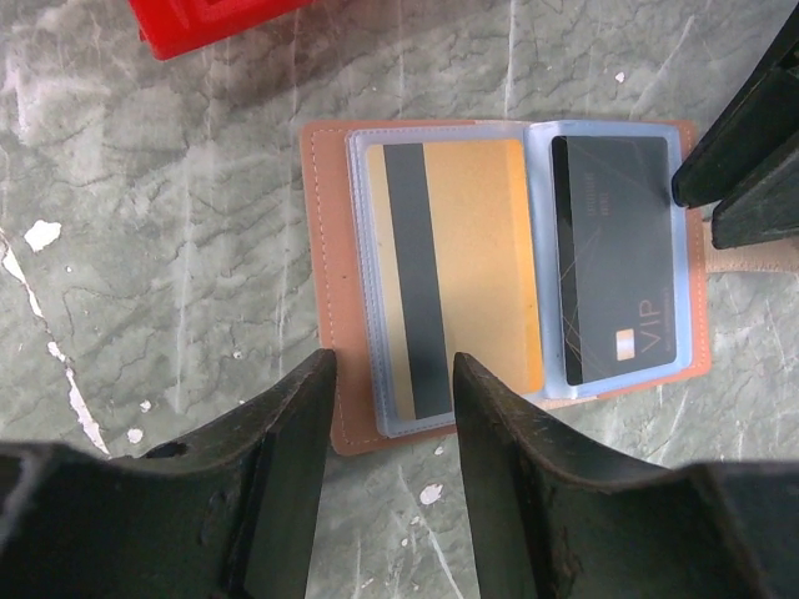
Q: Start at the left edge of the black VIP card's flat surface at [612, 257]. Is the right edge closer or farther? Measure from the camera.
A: Farther
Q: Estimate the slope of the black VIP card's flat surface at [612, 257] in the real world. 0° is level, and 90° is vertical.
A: 2°
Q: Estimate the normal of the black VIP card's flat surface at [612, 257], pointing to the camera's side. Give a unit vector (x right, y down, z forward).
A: x=0.36, y=0.04, z=-0.93
